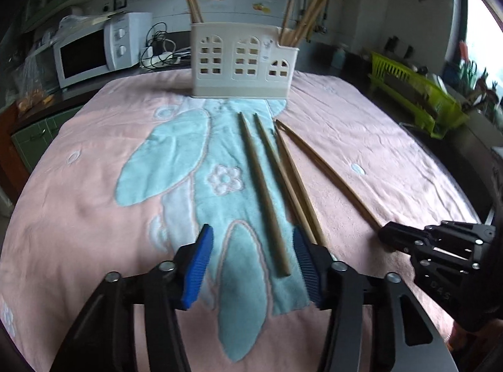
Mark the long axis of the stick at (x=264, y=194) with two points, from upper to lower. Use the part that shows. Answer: (x=240, y=112) and (x=287, y=275)
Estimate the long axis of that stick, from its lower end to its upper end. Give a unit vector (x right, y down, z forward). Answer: (-0.18, -0.75, 0.63)
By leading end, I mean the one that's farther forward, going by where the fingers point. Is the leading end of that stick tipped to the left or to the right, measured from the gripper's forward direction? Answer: to the left
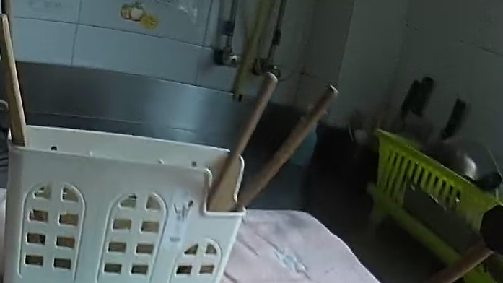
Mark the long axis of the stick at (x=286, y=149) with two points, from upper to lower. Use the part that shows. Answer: (x=334, y=87) and (x=236, y=211)
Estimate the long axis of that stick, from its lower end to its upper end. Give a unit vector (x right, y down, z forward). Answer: (0.54, -0.72, -0.44)
